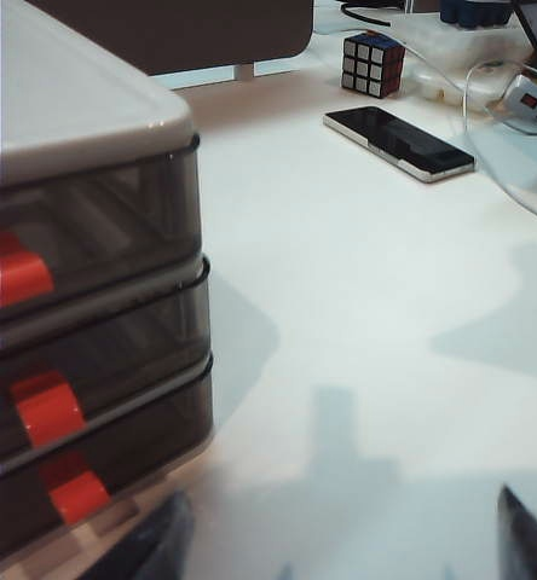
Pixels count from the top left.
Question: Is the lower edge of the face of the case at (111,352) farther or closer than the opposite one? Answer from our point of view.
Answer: farther

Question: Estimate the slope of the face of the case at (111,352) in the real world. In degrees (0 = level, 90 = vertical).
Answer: 90°

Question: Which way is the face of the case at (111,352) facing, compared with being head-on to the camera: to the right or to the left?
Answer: right

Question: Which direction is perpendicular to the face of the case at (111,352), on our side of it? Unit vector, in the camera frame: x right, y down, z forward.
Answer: x=0.57, y=0.49, z=-0.65

